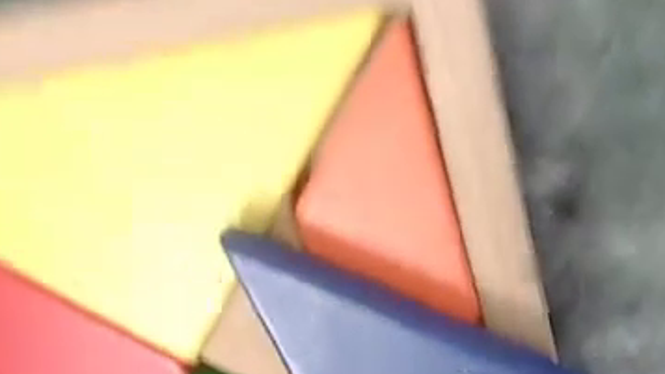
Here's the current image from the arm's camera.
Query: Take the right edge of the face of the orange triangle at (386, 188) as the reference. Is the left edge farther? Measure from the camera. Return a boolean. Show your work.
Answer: Normal (right, down, forward): x=-0.23, y=0.29, z=-0.93
Result: True
